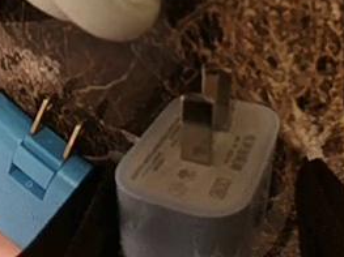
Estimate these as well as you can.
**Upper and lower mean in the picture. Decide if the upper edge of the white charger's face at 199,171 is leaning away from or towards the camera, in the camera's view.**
away

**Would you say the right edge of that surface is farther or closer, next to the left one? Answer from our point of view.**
farther

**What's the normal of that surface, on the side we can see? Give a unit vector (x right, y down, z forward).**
(0.08, -0.80, -0.60)

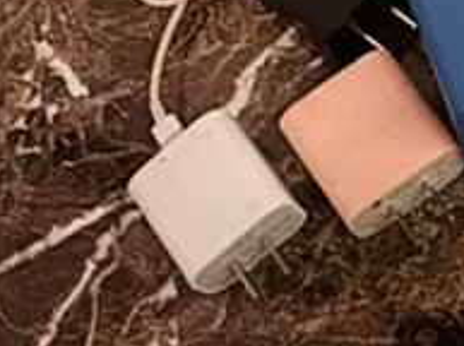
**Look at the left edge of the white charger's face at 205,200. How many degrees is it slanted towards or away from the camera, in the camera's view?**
away by 24 degrees

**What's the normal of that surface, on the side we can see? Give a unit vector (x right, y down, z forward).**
(-0.36, -0.27, -0.89)

